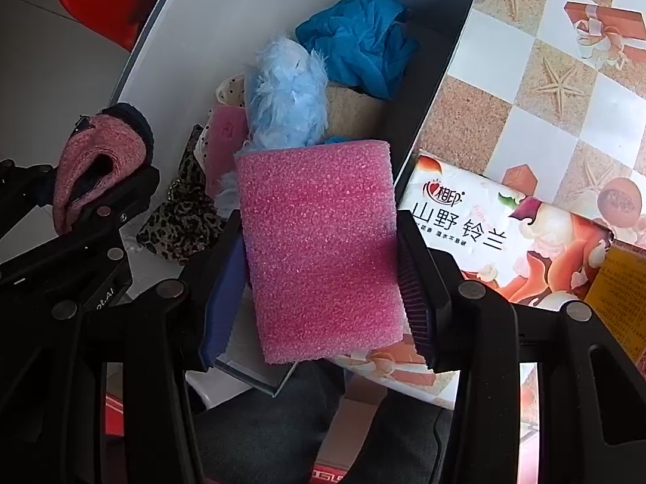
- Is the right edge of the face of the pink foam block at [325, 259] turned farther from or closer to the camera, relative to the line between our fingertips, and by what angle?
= farther from the camera by 2°
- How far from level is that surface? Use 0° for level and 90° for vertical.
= 15°
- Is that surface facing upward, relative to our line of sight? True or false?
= false
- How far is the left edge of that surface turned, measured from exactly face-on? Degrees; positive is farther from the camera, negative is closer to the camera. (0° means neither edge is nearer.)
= -2
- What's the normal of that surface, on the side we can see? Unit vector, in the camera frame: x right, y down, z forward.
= x=0.03, y=0.21, z=-0.98
